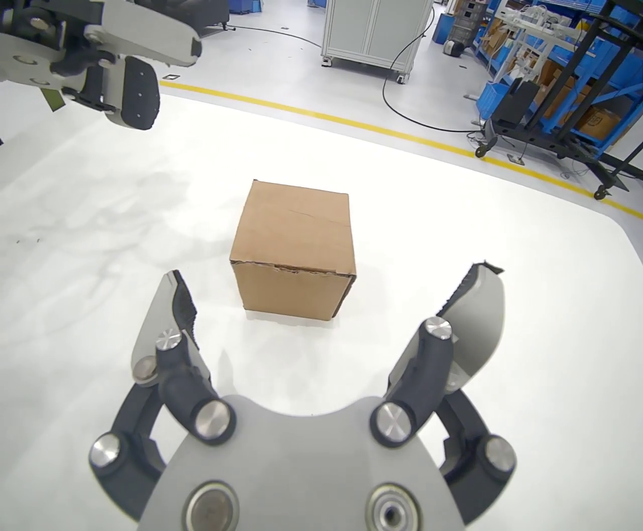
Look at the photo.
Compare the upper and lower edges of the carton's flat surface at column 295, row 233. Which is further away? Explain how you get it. Normal (right, down, forward): [0.13, -0.50, -0.86]
Result: the upper edge
